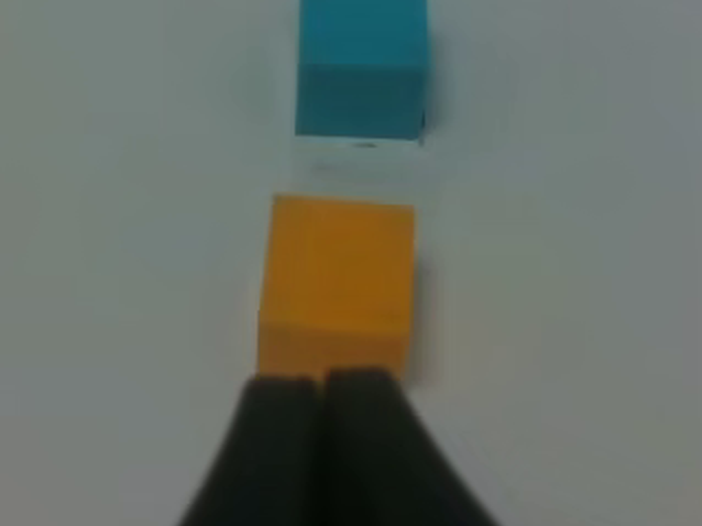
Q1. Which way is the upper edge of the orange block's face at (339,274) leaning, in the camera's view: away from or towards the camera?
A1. away from the camera

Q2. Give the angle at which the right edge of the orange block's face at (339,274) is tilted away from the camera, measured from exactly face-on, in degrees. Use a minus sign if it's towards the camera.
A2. 5

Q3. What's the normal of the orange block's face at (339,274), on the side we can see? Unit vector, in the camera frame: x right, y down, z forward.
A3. x=0.08, y=-0.45, z=-0.89

